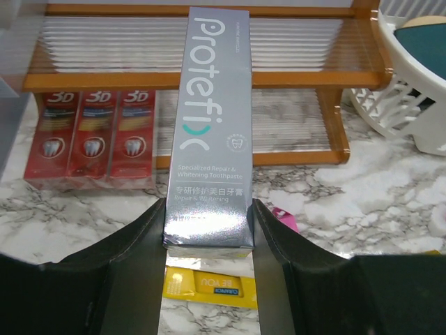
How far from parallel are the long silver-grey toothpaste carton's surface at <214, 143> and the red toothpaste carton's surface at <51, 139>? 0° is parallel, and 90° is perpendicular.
1 degree.
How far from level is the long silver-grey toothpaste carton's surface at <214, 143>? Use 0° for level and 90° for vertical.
1 degree.
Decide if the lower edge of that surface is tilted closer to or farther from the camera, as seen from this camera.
Closer.
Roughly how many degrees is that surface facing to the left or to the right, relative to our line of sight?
Right by 1 degree.
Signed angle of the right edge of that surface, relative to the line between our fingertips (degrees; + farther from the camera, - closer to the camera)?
3
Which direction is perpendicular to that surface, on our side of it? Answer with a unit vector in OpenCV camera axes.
[0.04, -0.44, -0.90]
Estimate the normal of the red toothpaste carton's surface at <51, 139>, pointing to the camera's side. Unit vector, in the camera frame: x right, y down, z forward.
[0.06, -0.45, -0.89]
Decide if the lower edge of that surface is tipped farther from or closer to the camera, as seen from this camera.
Closer.
